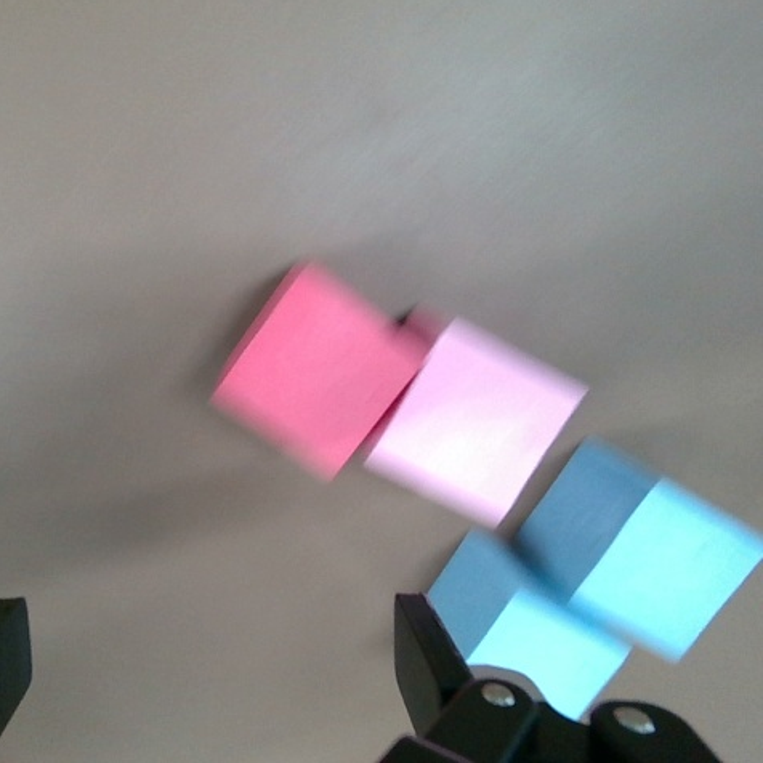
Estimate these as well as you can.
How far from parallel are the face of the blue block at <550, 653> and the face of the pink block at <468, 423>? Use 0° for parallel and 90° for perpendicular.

3 degrees

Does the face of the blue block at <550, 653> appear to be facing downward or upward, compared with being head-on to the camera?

down

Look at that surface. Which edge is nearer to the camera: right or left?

left

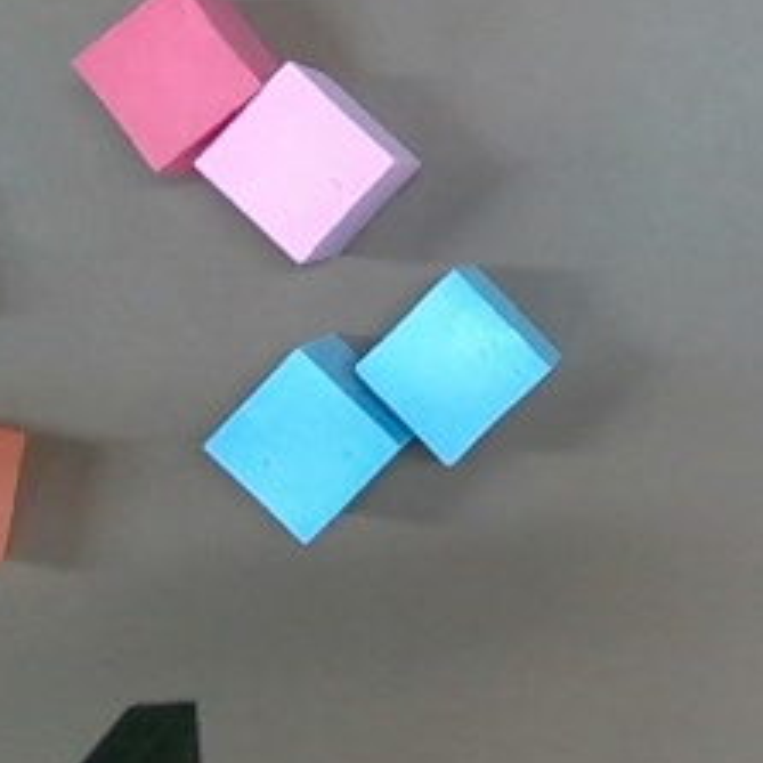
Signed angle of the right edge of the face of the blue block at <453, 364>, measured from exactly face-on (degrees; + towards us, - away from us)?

11

